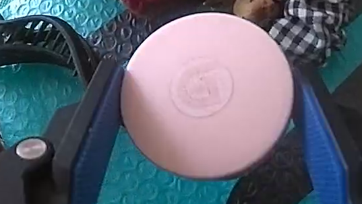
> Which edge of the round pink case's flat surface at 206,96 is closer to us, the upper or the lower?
Lower.
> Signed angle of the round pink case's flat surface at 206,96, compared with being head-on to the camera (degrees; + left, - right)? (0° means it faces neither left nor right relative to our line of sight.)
8
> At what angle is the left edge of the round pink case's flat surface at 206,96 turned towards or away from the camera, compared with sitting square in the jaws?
8 deg away.
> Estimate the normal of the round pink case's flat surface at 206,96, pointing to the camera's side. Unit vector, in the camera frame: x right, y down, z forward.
(-0.20, -0.21, -0.96)
